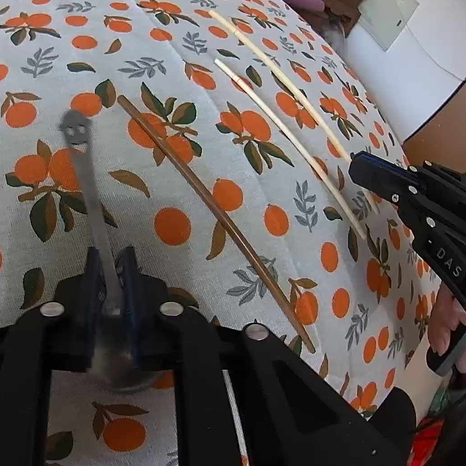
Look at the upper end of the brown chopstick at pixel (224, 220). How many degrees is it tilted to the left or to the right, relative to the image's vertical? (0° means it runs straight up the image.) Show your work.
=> Ends: upper (118, 96); lower (315, 352)
Result: Left by 37 degrees
